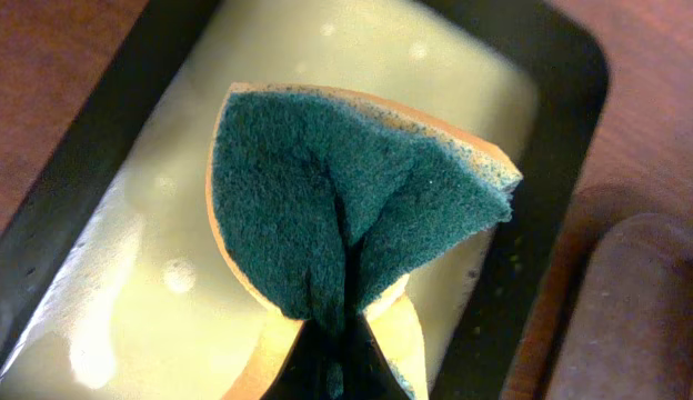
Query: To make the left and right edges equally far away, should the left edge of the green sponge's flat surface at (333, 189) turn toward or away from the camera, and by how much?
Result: Turn it toward the camera by 3 degrees.
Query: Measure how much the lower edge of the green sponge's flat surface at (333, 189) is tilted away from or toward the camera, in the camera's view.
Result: Toward the camera by 3 degrees.
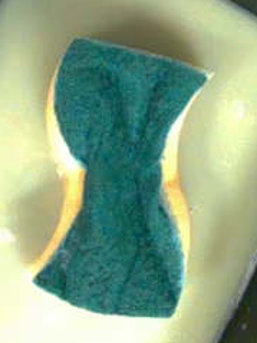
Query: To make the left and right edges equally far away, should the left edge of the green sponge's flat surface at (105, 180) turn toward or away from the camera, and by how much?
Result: Turn it away from the camera by 6 degrees.
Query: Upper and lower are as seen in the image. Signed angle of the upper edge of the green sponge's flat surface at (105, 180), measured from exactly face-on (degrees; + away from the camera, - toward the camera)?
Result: -8
